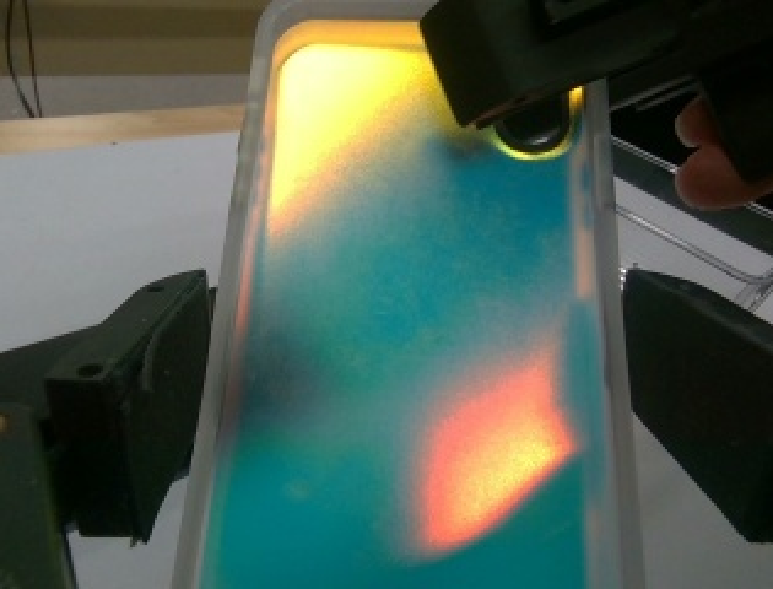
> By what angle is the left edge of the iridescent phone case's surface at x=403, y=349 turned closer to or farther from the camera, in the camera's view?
Closer by 4 degrees
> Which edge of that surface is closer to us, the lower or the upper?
Lower
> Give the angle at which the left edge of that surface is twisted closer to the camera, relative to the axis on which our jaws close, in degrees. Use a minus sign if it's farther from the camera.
-1
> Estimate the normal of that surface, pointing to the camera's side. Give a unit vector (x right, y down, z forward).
x=0.03, y=-0.28, z=-0.96
